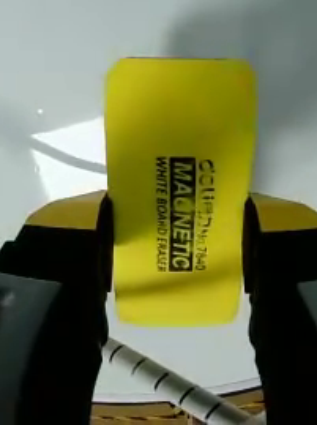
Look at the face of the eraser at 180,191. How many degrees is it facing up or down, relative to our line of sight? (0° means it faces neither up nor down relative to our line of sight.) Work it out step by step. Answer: Normal (right, down, forward): (-0.04, 0.41, -0.91)
Result: Down by 21°
